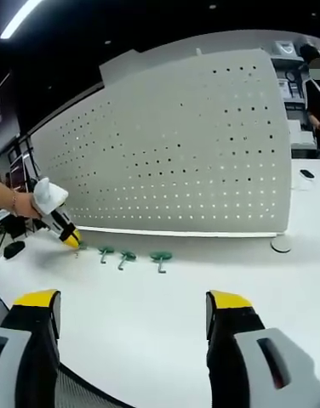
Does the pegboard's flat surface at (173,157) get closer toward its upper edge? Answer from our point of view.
Yes.

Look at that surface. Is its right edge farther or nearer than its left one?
Nearer.

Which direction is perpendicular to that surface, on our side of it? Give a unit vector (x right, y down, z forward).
[-0.36, 0.41, -0.84]

